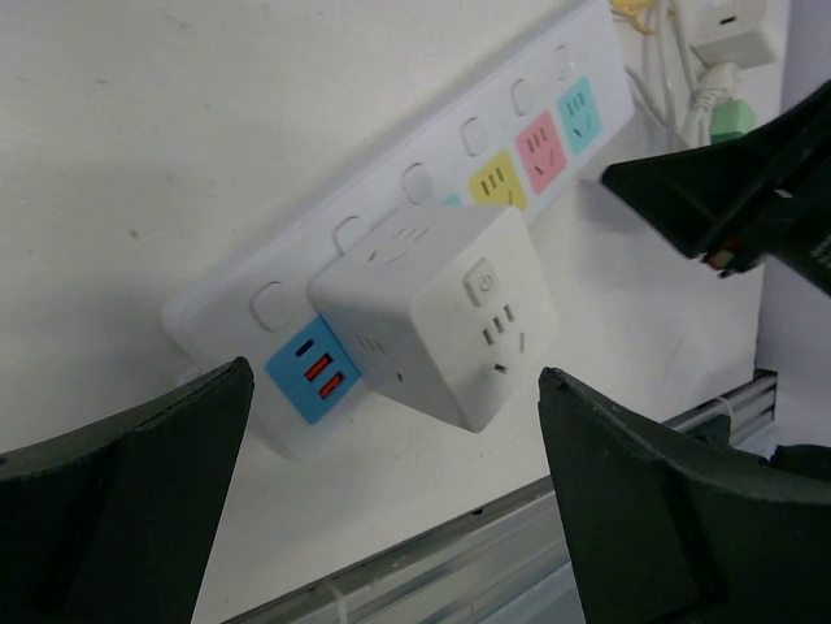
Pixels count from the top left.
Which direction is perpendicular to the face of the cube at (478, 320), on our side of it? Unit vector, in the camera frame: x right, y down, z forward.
x=0.64, y=0.14, z=-0.76
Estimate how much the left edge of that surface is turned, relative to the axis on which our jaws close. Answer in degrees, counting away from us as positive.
-40
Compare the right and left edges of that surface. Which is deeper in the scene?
right
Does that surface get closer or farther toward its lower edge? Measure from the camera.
farther
